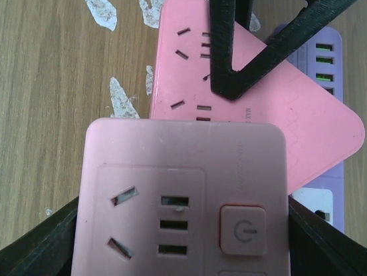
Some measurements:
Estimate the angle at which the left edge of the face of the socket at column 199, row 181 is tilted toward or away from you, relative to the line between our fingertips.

2° away

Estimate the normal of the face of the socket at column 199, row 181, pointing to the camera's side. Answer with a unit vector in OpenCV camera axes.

x=-0.02, y=-0.11, z=-0.99

